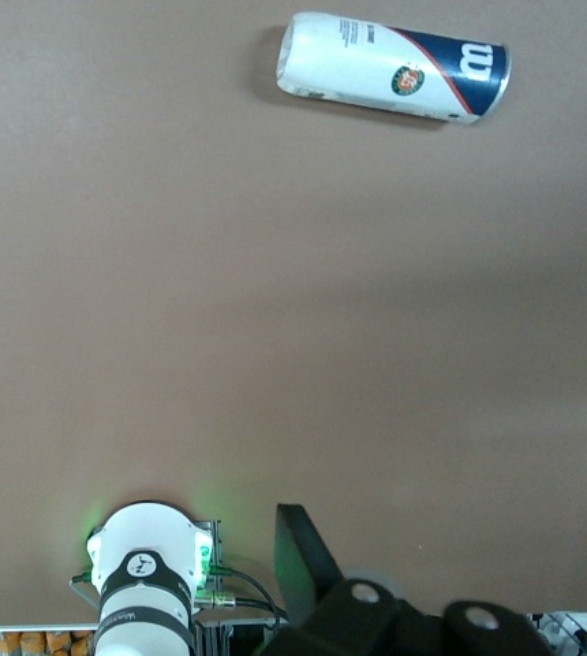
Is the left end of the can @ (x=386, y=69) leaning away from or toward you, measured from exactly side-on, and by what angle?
17 degrees toward me

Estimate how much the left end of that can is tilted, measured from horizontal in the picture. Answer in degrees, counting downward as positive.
-12

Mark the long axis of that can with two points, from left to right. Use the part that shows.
(x=281, y=47) and (x=503, y=93)

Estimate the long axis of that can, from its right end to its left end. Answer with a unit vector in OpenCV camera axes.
x=-0.95, y=-0.19, z=-0.26

